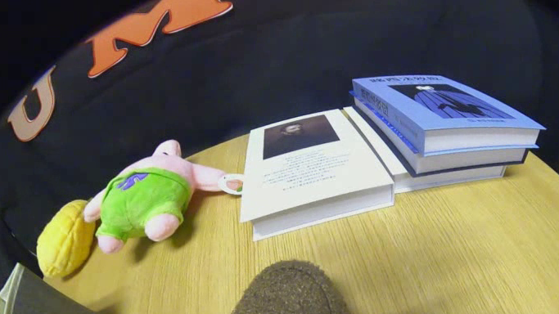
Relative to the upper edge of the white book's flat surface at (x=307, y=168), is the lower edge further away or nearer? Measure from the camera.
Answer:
nearer
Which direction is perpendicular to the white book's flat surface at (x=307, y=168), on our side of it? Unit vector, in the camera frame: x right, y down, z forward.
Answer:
(-0.31, -0.82, -0.48)
